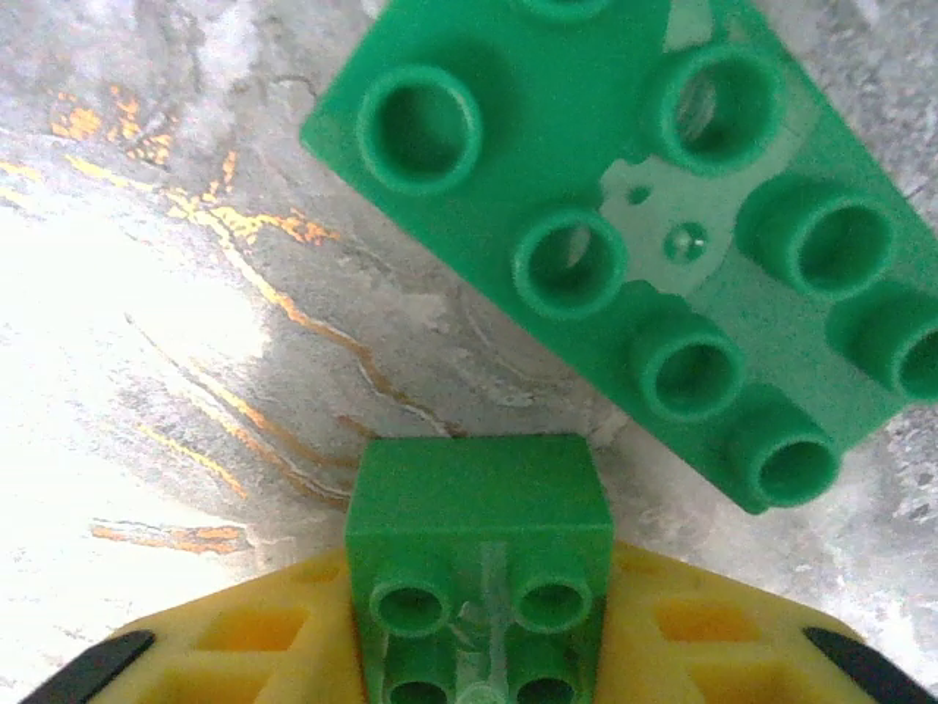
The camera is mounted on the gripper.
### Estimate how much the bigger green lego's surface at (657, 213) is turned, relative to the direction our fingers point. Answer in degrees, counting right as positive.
2

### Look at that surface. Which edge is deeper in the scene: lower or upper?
the lower edge

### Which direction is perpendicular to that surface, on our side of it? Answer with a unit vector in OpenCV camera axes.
(0.03, 0.42, -0.91)

